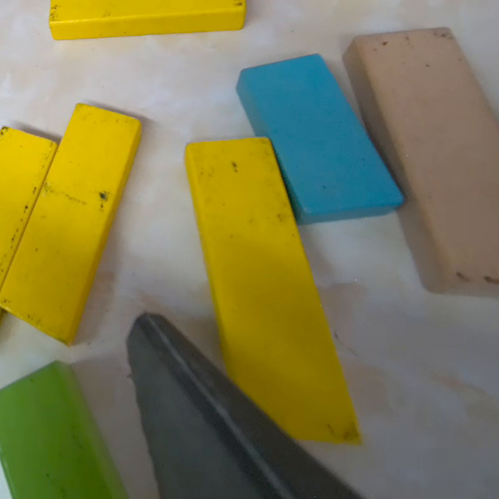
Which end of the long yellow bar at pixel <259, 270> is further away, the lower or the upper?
the upper end

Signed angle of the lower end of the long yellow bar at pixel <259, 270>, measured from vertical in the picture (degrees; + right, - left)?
16

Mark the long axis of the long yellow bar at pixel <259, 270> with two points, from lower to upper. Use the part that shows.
<308, 440> and <220, 136>

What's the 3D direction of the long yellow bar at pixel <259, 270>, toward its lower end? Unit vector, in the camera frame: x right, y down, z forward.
(0.18, 0.95, -0.24)

